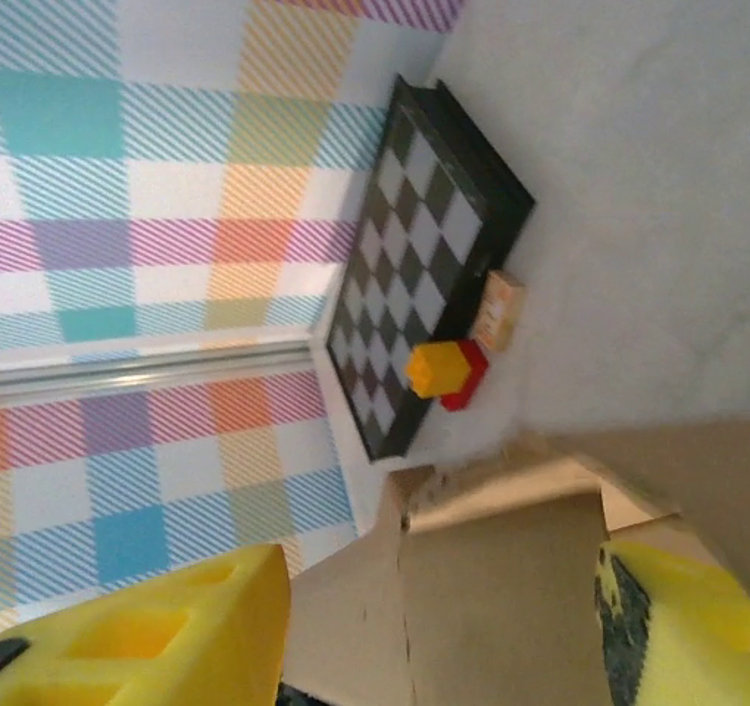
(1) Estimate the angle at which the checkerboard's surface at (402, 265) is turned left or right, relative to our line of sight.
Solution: left by 63°
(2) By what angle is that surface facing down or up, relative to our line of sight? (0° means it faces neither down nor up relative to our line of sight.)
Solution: down by 6°
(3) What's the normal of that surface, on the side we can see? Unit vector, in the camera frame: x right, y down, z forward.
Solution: x=-0.91, y=0.12, z=-0.39
